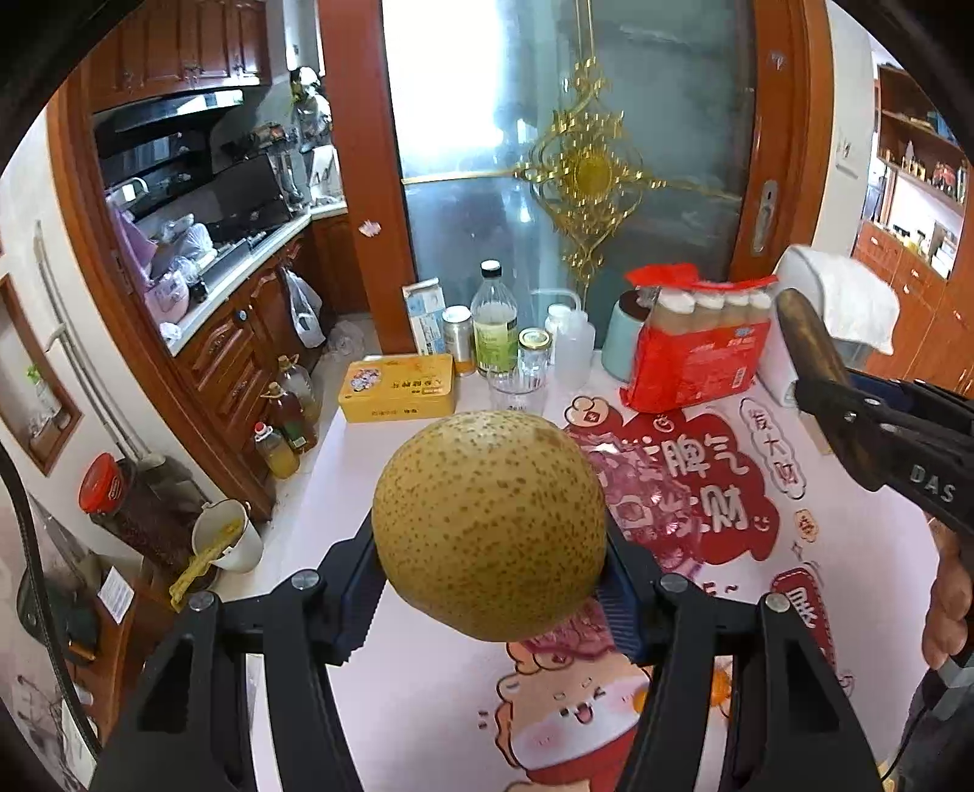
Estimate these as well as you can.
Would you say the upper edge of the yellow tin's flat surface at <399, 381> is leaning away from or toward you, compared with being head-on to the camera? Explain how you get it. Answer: Normal (right, down, forward): x=-0.05, y=-0.71, z=-0.70
Result: away from me
